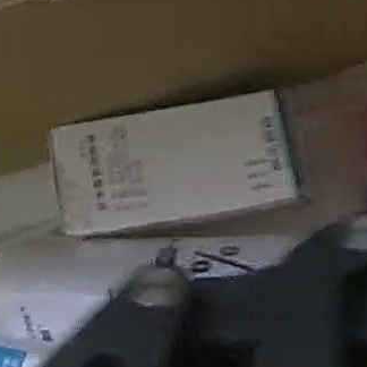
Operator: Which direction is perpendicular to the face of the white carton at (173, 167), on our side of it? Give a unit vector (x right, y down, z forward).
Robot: (-0.25, -0.05, -0.97)
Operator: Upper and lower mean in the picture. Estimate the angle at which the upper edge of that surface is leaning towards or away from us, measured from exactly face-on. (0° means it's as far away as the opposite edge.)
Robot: Away by 4°.
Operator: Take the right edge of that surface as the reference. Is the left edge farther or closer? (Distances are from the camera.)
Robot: Farther.
